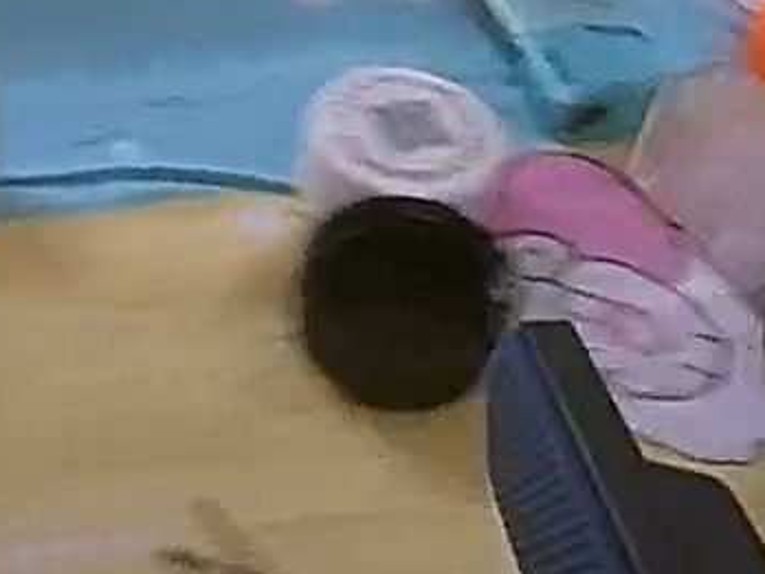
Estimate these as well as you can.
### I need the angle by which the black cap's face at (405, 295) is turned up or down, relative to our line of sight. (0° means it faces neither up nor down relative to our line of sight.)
32 degrees up

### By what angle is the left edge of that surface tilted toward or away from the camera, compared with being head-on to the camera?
12 degrees toward

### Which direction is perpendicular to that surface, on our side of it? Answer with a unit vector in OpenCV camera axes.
[0.16, -0.53, -0.84]

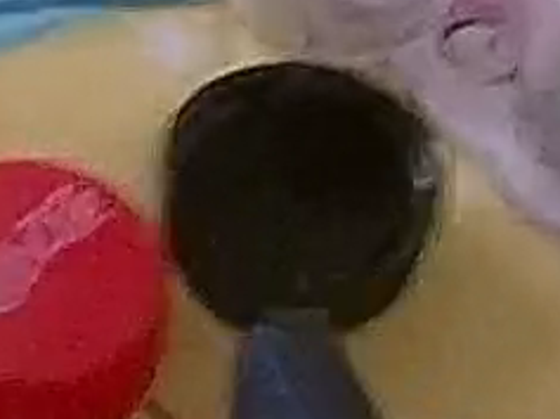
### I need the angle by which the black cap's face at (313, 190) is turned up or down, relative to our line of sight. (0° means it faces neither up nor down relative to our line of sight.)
28 degrees up

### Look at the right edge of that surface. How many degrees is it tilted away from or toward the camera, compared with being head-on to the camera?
8 degrees away

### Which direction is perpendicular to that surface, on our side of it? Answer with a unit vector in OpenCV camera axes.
[0.11, -0.45, -0.88]

